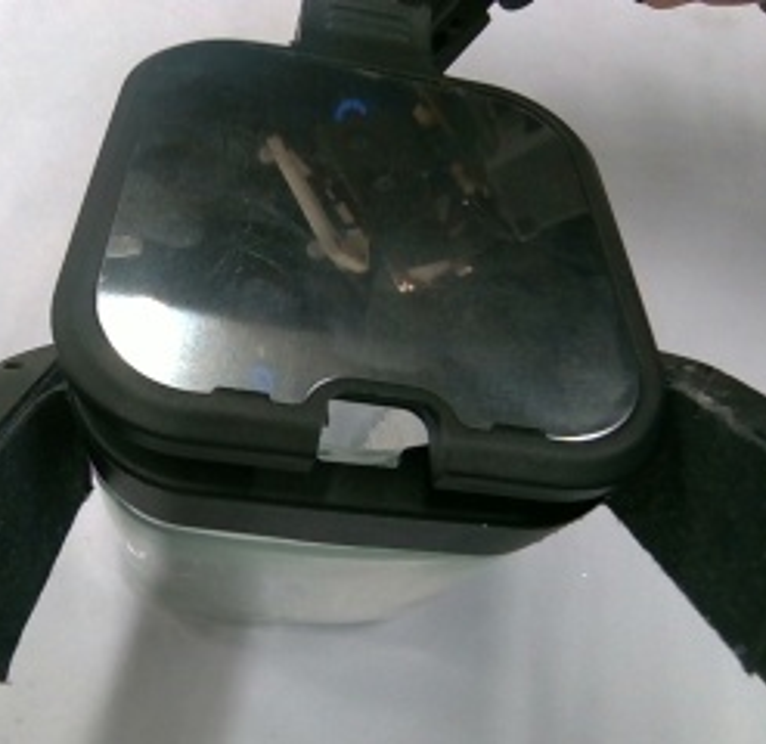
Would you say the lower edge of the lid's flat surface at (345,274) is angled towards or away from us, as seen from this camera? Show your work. Normal (right, down, forward): x=0.26, y=-0.46, z=-0.85
Result: towards
